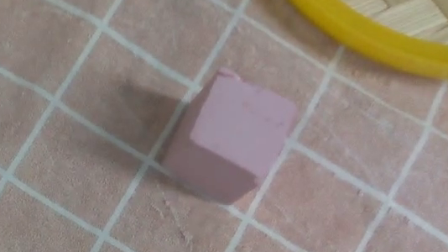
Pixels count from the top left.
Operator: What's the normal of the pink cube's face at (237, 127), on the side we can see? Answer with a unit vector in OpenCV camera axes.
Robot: [0.39, -0.38, -0.84]
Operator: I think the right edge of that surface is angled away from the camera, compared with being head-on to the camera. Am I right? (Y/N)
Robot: Y
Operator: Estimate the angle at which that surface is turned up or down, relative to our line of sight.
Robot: 25° up
